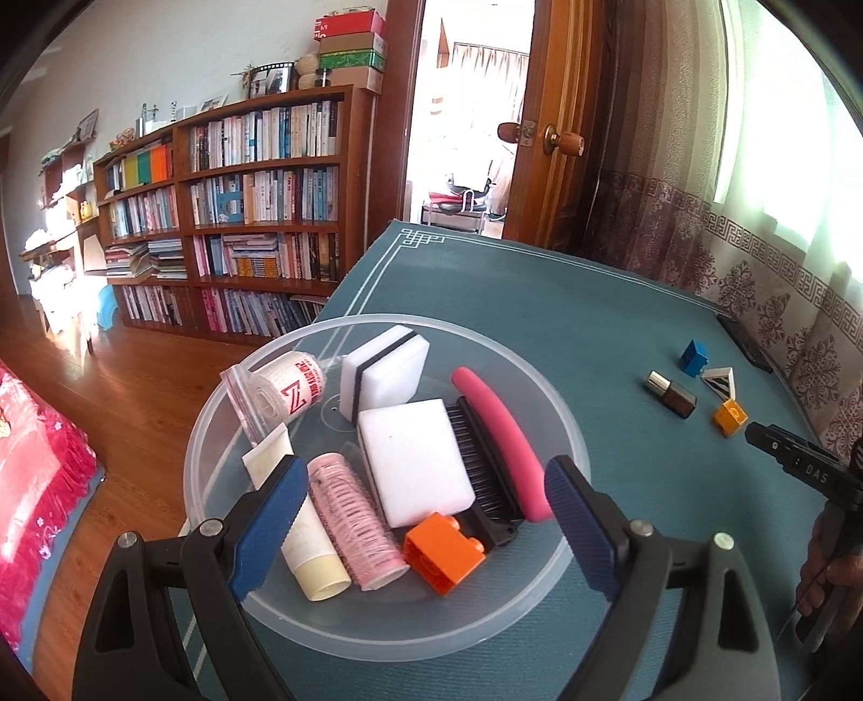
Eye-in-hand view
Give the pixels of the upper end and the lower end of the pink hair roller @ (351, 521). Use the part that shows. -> (321, 455) and (385, 585)
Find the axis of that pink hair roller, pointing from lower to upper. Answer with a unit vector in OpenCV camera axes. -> [-0.51, -0.61, 0.61]
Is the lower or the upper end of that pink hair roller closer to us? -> The lower end
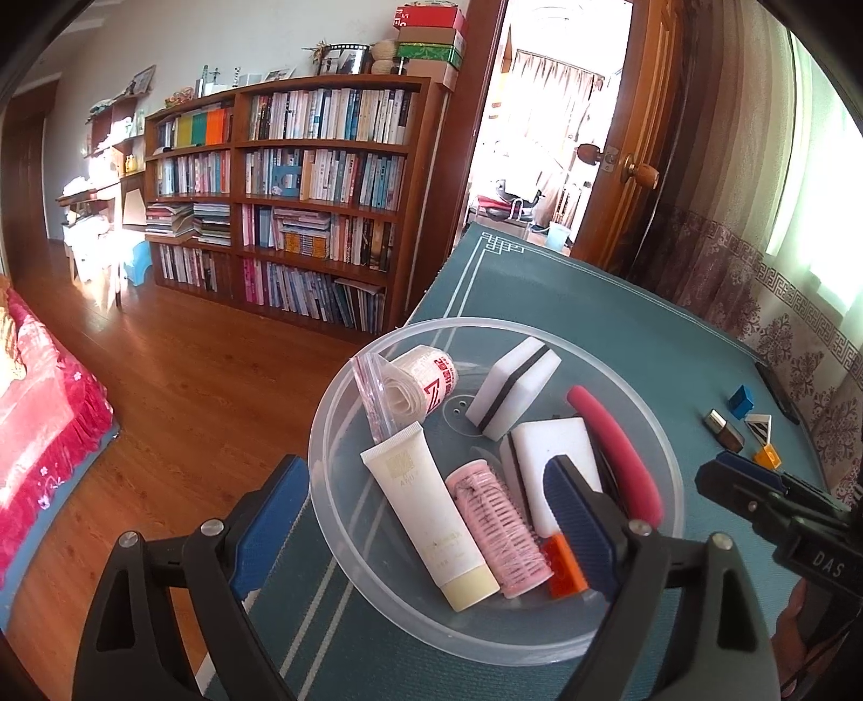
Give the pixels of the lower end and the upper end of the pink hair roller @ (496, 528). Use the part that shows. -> (531, 590) and (462, 466)
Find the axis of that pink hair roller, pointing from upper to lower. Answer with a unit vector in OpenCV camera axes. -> [0.41, 0.66, -0.62]
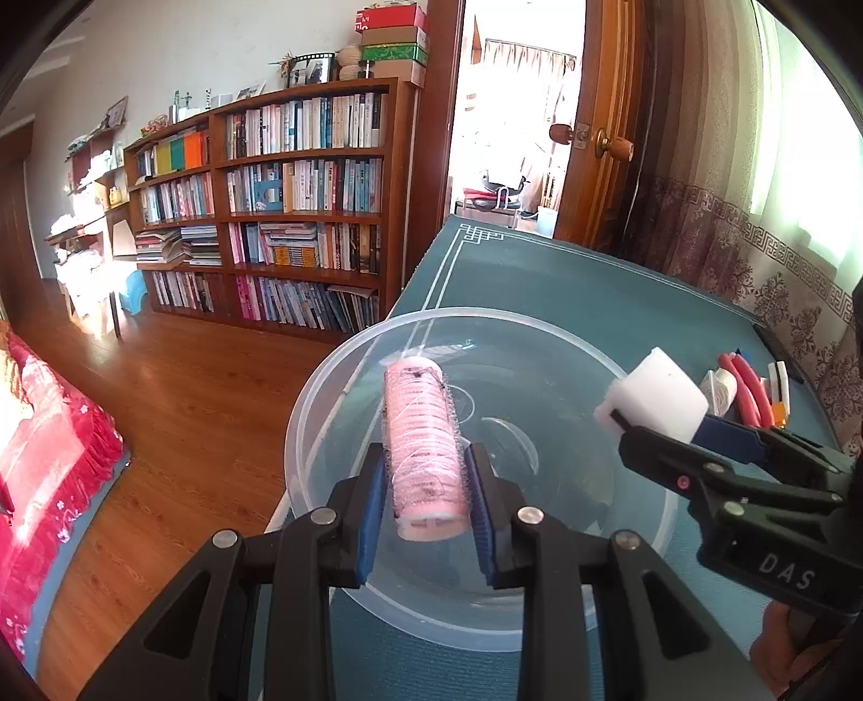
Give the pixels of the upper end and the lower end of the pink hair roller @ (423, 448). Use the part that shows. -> (410, 355) and (437, 541)
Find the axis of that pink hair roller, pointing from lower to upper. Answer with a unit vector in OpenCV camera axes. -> [-0.14, -0.64, 0.75]
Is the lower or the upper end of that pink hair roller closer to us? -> The lower end
